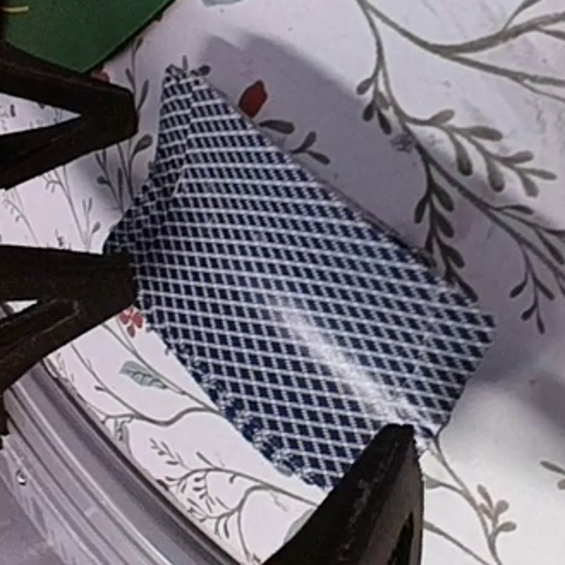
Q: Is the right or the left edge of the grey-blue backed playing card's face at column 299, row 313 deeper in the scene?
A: Left.
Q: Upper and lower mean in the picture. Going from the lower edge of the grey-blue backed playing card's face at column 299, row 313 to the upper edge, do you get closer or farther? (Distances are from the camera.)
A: Closer.
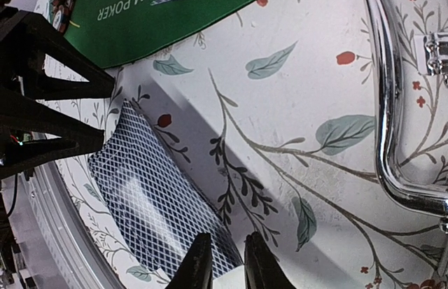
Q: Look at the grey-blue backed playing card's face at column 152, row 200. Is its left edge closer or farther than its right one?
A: Farther.
